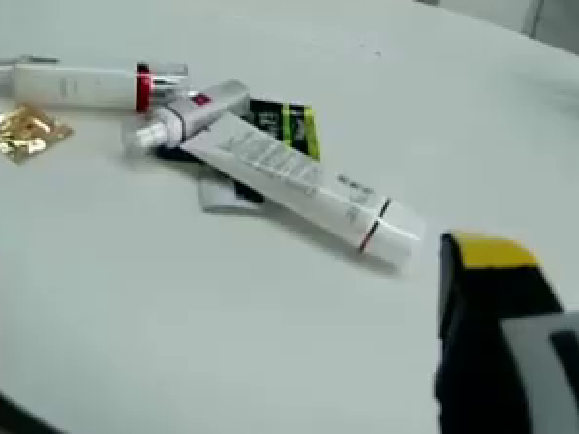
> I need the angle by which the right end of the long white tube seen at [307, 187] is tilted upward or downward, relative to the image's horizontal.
Down by 31°.
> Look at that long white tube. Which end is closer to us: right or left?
Right.
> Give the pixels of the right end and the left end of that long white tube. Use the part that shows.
[419, 251] and [195, 118]
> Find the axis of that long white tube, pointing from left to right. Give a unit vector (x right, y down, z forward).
[0.81, 0.53, -0.26]
